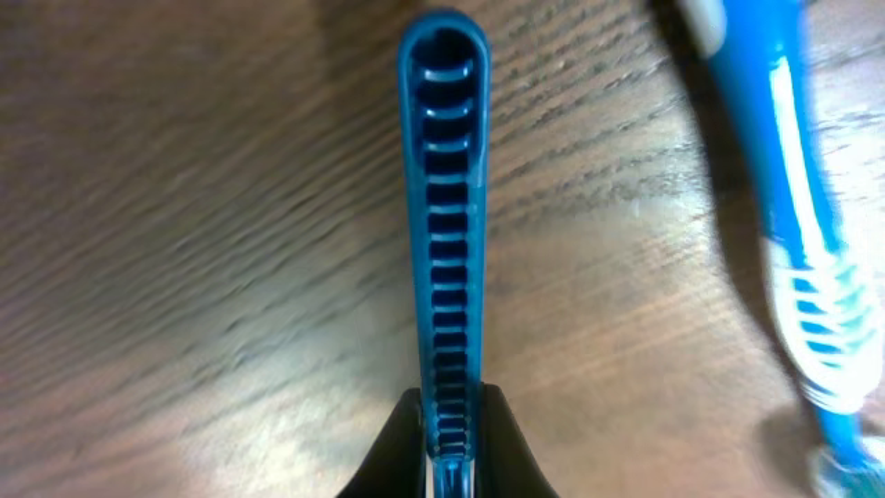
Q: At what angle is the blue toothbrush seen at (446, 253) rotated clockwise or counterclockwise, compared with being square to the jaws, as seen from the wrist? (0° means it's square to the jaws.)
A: 3° CCW.
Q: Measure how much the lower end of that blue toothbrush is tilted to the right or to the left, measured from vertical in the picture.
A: 2° right.
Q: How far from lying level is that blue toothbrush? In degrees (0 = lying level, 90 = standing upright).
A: 7°.
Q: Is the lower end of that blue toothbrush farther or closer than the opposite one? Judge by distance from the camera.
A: Farther.
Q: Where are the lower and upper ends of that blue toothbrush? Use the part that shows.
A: (455, 497) and (436, 11)
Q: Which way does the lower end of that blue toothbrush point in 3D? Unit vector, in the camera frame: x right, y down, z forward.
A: [0.04, 0.90, 0.43]
